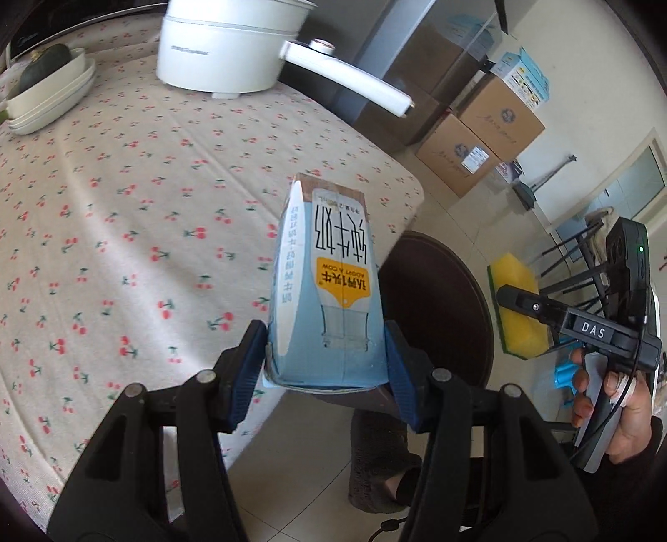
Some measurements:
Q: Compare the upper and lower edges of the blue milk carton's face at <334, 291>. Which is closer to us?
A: lower
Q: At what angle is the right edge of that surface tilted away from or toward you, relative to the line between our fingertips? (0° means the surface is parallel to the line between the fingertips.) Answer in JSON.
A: {"direction": "away", "degrees": 14}
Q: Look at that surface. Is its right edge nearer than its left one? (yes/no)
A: no
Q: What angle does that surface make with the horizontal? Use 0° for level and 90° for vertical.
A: 8°
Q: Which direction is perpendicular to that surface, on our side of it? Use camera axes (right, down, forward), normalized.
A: x=0.30, y=-0.44, z=-0.85
